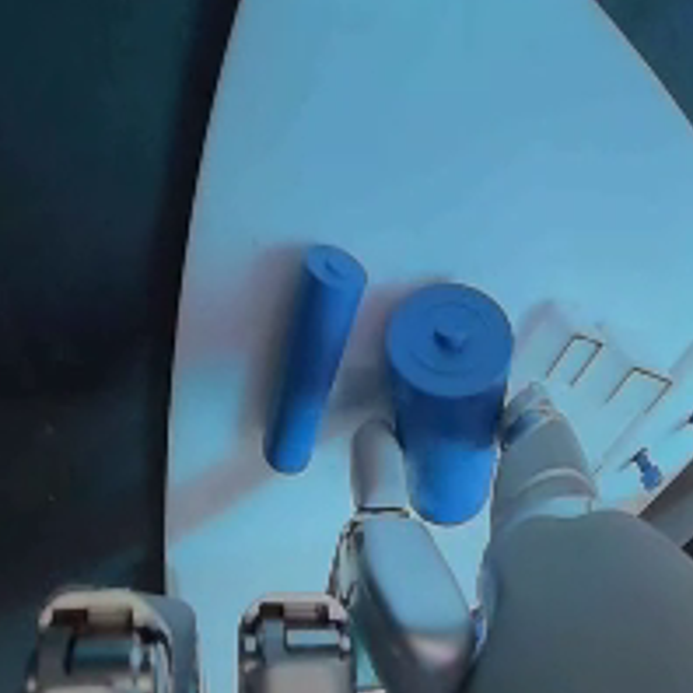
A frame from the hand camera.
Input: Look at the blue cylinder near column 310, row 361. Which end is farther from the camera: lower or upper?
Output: Lower.
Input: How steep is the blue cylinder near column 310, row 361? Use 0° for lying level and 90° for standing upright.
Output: 0°.
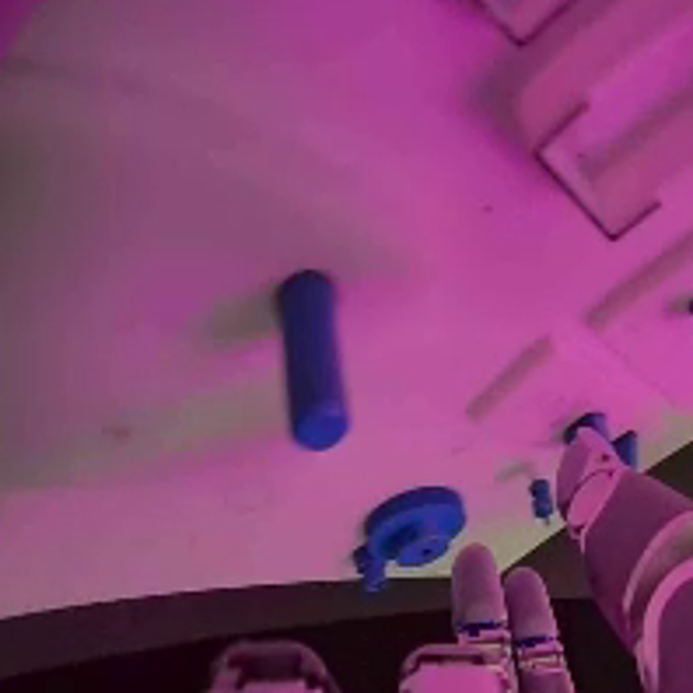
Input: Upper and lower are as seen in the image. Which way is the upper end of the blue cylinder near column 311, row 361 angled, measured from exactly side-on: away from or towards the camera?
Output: Away.
